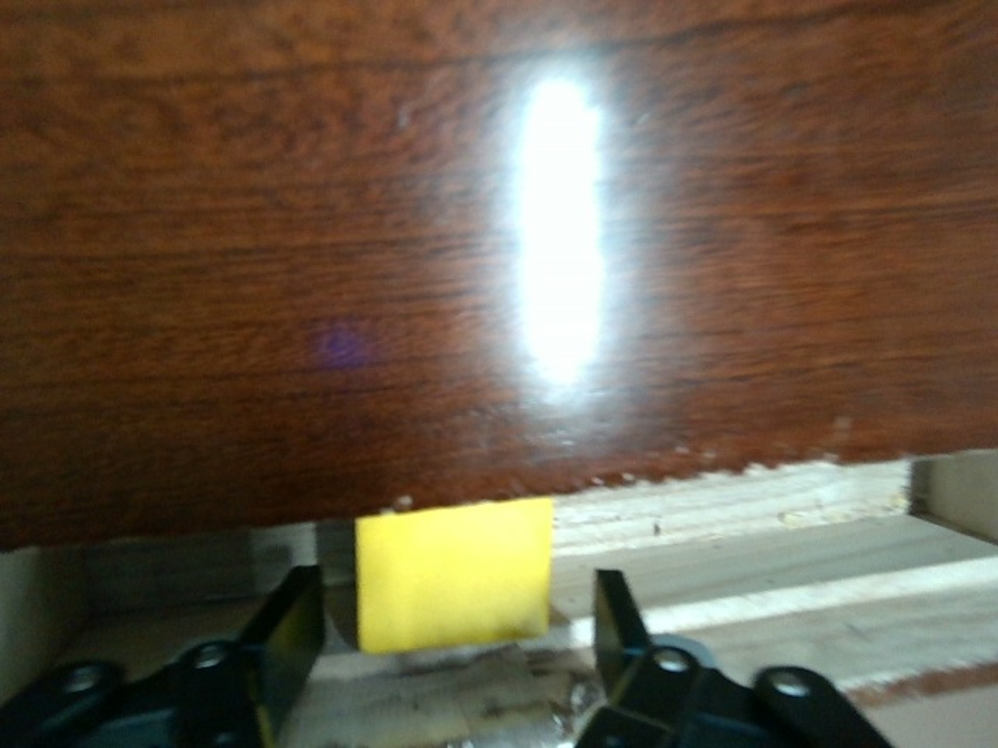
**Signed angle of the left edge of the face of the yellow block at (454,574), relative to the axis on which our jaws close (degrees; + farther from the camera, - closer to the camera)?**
-12

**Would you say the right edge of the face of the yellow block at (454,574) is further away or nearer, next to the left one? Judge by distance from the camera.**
further away

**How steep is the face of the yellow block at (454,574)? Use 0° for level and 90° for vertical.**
6 degrees

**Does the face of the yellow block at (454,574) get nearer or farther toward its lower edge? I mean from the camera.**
farther

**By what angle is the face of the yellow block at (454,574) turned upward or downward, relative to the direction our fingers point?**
down by 5 degrees

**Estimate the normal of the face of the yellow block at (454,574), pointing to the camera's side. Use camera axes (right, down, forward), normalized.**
[0.21, 0.20, -0.96]

